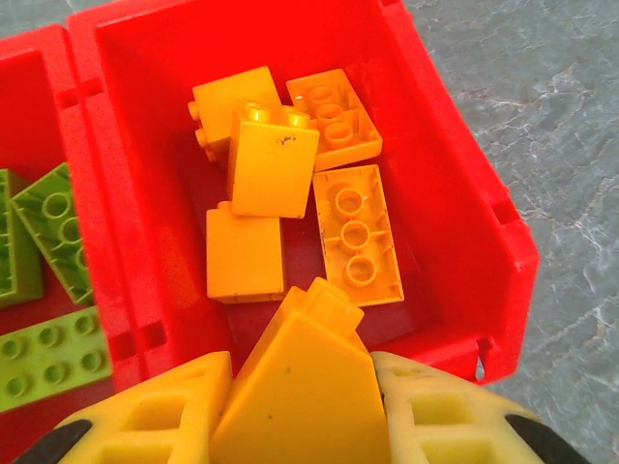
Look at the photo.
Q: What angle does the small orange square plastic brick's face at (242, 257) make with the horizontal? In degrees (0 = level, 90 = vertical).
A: 0 deg.
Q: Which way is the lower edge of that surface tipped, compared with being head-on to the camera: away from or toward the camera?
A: Toward.
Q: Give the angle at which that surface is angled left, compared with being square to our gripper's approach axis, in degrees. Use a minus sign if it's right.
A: -1
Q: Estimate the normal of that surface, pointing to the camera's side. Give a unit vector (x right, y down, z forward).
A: [0.00, -0.25, -0.97]
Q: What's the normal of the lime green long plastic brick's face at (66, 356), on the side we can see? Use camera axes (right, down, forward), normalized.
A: [0.00, -0.22, -0.98]
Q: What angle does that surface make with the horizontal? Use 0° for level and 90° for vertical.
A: 2 deg.
